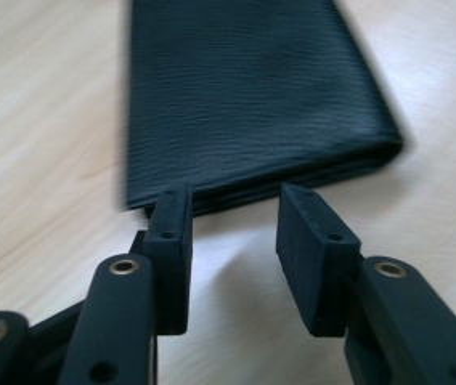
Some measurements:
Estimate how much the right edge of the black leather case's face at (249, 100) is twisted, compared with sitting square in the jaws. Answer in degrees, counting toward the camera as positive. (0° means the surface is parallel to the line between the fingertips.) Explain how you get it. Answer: Normal (right, down, forward): [-0.24, -0.46, -0.85]
Line between the fingertips: [1.00, 0.01, 0.07]
Result: 18
